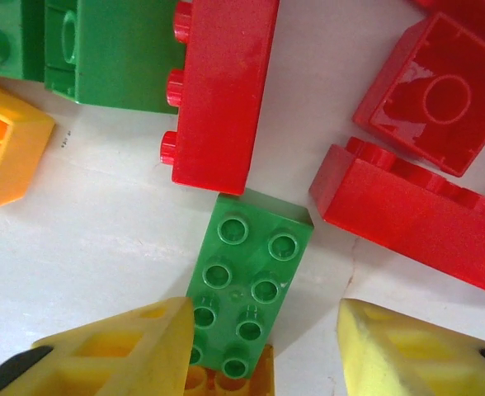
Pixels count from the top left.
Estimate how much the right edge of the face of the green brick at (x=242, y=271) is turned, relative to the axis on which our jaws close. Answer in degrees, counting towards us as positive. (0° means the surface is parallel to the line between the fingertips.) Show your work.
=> Normal (right, down, forward): [-0.08, 0.27, -0.96]
Line between the fingertips: [1.00, 0.01, -0.07]
Result: 1
